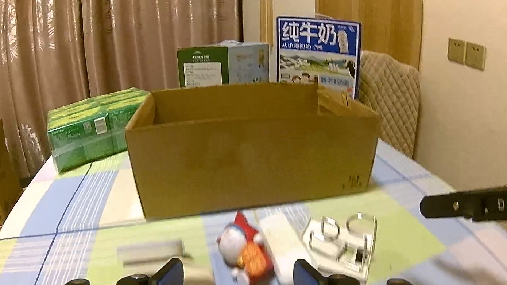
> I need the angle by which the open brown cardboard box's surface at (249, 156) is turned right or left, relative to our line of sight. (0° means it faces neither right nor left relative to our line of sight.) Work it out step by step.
Normal (right, down, forward): x=0.22, y=0.39, z=-0.89
Result: Right by 13 degrees
